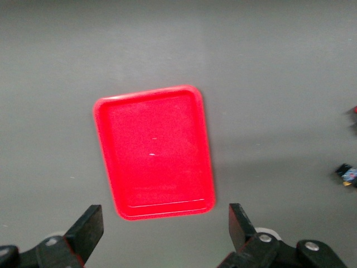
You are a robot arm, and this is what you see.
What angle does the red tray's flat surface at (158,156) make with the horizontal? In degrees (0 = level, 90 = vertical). 0 degrees
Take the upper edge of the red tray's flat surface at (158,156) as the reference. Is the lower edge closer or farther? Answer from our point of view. farther
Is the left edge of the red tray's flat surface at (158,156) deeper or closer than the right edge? deeper
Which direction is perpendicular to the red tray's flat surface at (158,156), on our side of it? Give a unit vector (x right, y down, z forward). [-0.07, 0.19, -0.98]
